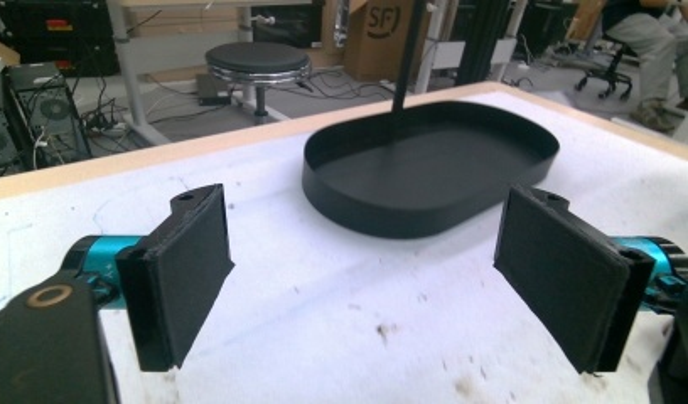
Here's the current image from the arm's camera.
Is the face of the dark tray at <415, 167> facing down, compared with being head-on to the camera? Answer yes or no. No
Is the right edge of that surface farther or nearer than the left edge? Farther
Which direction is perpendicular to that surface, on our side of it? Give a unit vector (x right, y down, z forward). [0.11, -0.80, -0.59]
